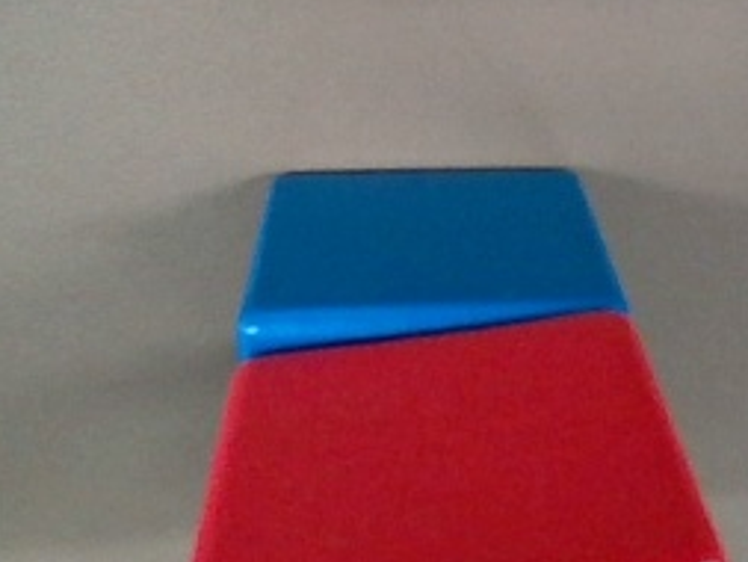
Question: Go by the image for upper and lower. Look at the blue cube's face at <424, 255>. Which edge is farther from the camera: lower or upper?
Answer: upper

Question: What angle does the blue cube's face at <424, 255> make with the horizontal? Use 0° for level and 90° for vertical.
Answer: 84 degrees

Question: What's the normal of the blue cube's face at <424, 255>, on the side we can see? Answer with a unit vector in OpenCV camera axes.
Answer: x=-0.07, y=-0.84, z=-0.54

